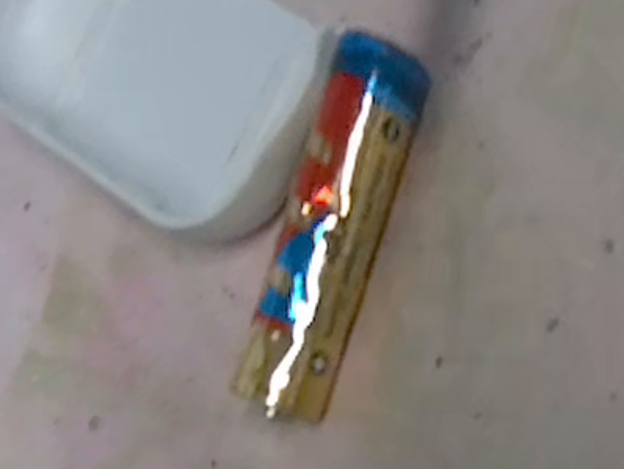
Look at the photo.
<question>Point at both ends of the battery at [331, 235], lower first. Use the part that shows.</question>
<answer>[269, 417] and [394, 46]</answer>
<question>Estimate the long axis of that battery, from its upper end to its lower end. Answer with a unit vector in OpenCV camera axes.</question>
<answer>[-0.36, 0.93, -0.07]</answer>
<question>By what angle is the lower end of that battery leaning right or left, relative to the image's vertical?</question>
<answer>left by 19°</answer>
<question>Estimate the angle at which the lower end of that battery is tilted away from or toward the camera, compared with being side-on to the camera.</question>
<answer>toward by 4°</answer>
